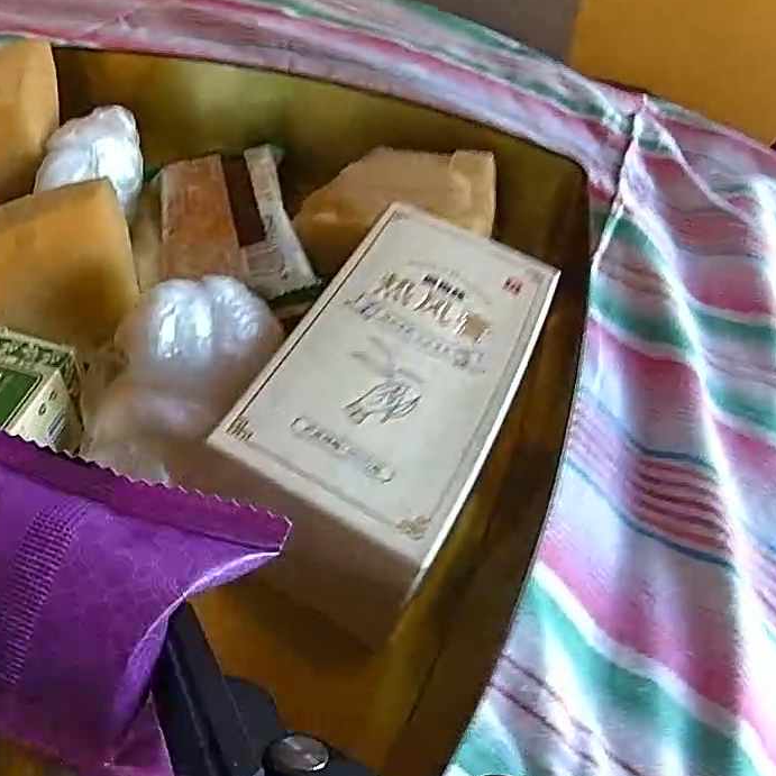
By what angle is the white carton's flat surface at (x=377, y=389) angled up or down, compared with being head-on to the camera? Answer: up by 38°
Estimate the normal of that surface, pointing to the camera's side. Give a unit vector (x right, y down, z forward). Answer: [0.16, -0.61, -0.77]
